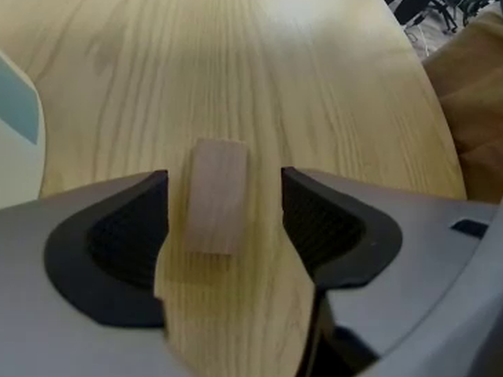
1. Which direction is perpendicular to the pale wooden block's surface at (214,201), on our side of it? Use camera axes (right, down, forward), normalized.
[0.23, -0.01, -0.97]
